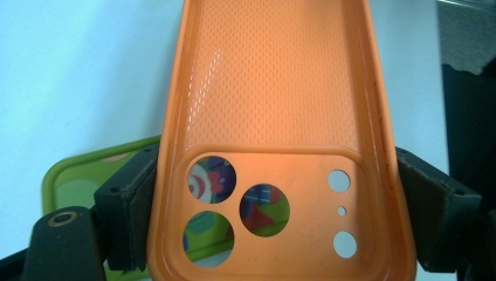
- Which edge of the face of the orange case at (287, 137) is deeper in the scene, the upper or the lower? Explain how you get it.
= Normal (right, down, forward): [0.00, -0.38, -0.93]
Result: The upper edge.
